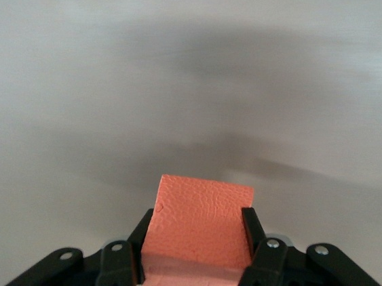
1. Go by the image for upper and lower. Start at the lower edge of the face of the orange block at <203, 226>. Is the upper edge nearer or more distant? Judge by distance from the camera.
More distant.
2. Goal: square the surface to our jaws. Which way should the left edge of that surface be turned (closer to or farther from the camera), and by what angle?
Turn it 6° farther from the camera.
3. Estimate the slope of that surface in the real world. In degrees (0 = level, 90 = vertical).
74°.
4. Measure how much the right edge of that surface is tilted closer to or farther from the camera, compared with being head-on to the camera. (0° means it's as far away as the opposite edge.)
4° farther from the camera.
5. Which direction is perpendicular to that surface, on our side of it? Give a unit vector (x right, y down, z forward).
[0.04, -0.81, -0.58]
